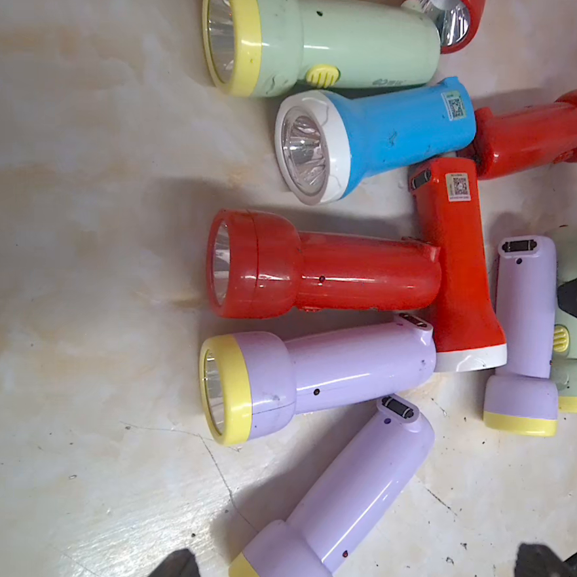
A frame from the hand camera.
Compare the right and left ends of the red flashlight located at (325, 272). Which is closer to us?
The left end
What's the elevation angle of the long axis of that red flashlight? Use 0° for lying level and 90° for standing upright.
7°
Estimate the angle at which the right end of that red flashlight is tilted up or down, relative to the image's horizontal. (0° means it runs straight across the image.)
4° down
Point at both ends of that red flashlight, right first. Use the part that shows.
(440, 281) and (206, 263)
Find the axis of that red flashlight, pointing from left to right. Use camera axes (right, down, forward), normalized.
[0.89, 0.04, 0.46]
